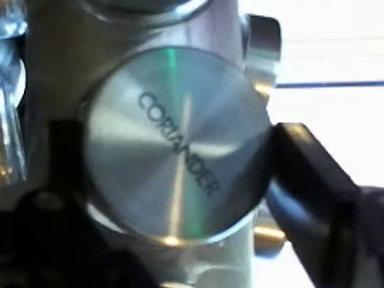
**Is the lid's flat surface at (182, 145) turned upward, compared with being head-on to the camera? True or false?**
True.

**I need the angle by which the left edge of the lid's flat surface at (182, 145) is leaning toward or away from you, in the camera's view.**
10 deg toward.

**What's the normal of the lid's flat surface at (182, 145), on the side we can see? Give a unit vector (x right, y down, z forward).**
[0.18, -0.17, -0.97]

